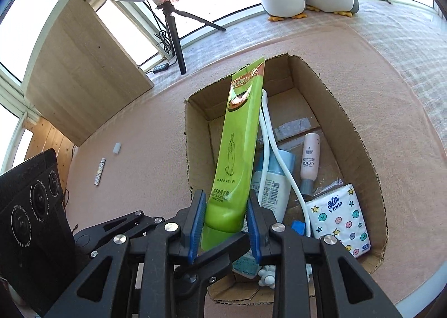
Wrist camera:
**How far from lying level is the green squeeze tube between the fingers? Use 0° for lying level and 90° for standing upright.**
6°

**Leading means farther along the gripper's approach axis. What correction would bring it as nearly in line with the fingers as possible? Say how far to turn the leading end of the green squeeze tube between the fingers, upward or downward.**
turn it 61° down

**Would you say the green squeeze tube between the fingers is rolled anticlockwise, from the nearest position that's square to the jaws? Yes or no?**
no

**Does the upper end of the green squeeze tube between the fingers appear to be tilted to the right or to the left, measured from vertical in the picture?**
right

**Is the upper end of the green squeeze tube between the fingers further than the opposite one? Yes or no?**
yes

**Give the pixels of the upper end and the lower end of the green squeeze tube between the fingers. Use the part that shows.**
<251, 55> and <217, 252>

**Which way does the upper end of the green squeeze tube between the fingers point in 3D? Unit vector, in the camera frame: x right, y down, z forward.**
x=0.18, y=-0.96, z=0.20

